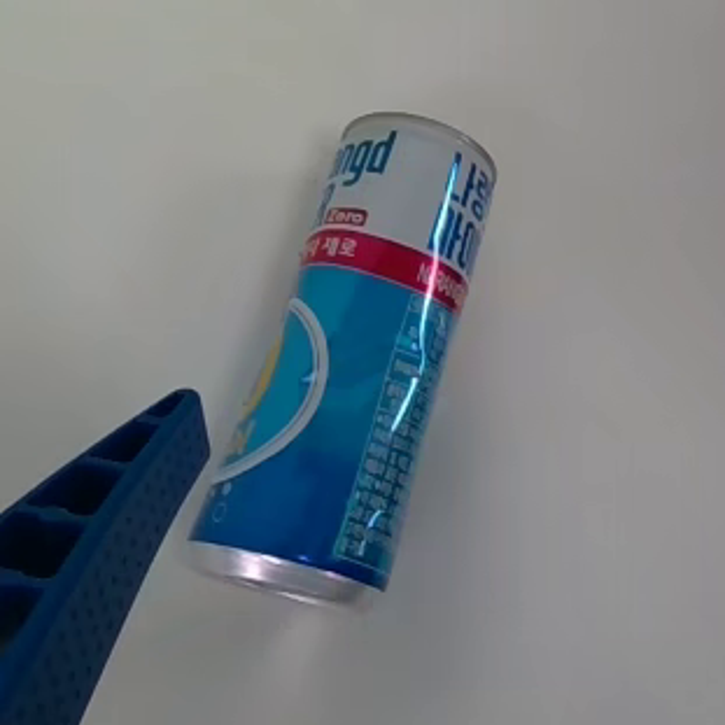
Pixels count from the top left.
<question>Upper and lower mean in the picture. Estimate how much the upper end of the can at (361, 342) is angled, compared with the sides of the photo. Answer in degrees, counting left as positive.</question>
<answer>-16</answer>
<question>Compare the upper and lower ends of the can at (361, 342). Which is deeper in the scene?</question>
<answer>Upper.</answer>
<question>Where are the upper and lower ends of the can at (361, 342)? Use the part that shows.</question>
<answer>(426, 118) and (288, 595)</answer>
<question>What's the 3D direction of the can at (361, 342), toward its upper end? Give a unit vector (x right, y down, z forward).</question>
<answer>(0.25, -0.93, 0.26)</answer>
